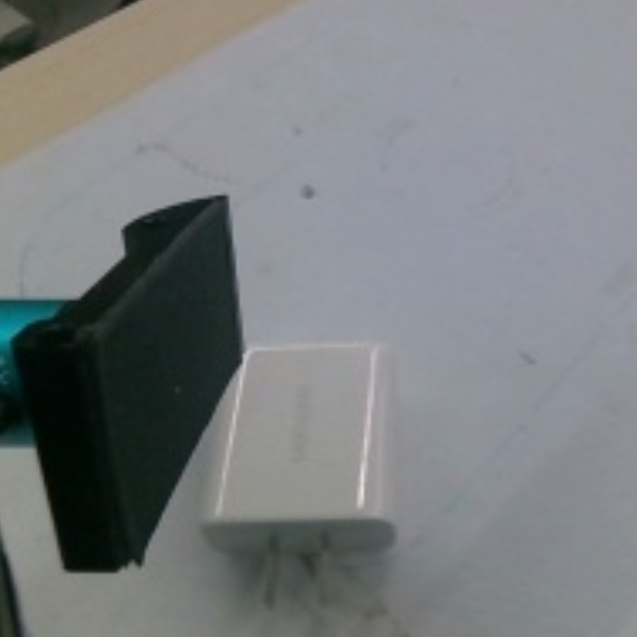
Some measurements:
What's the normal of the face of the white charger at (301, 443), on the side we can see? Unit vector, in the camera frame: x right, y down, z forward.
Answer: x=-0.09, y=-0.54, z=-0.84
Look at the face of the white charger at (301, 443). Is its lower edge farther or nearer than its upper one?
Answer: Nearer
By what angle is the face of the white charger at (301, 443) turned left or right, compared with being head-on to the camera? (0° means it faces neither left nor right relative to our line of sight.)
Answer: 7° left
